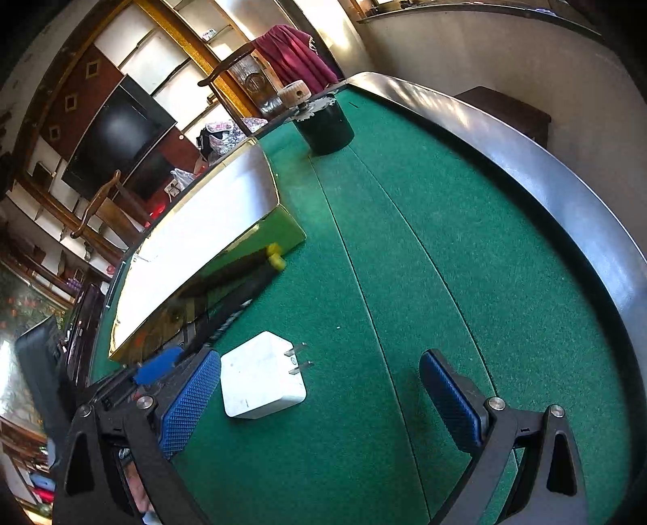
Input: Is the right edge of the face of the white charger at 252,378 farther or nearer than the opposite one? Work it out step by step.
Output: Normal (right, down, forward): [-0.45, -0.51, -0.73]
Result: nearer
